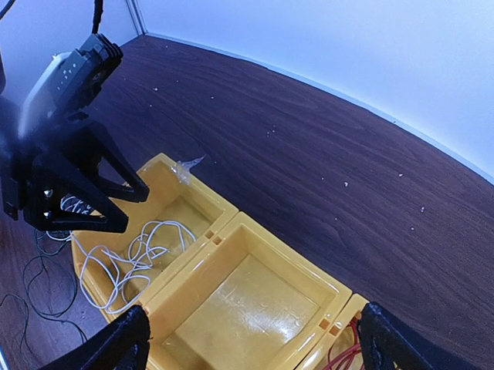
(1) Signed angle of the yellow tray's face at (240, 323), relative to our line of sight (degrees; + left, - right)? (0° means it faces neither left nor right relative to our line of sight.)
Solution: 7
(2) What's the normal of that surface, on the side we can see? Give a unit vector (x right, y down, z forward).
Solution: [-0.09, -0.54, -0.83]
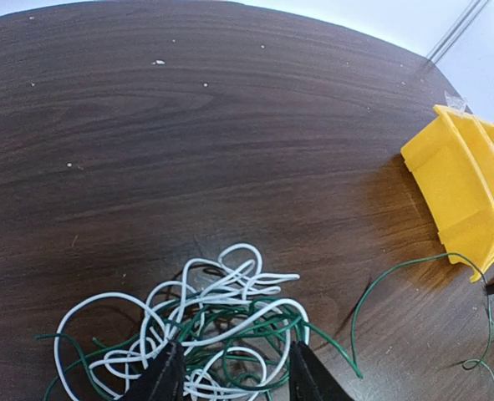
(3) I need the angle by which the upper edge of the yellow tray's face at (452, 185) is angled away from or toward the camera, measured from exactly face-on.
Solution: toward by 7°
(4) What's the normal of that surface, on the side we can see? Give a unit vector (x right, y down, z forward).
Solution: [-0.94, 0.14, -0.31]
